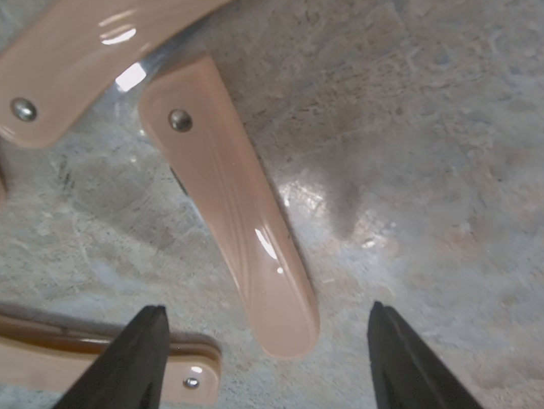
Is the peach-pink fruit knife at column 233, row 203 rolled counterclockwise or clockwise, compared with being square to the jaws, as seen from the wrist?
CCW

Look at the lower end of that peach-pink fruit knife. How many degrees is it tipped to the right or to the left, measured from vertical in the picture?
25° right

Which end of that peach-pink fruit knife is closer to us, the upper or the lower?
Upper

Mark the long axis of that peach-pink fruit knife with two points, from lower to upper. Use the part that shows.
column 303, row 355 and column 171, row 68

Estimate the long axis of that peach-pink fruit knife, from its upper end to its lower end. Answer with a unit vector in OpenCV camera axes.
(0.34, 0.76, 0.55)

